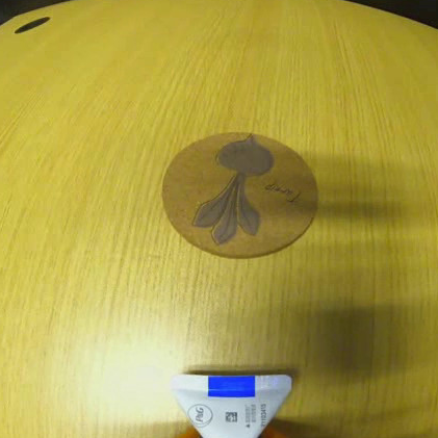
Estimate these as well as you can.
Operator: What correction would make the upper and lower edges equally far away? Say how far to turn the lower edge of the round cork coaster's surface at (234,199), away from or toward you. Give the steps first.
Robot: Normal (right, down, forward): (0.01, -0.43, -0.90)
Result: turn it away from me by 29°
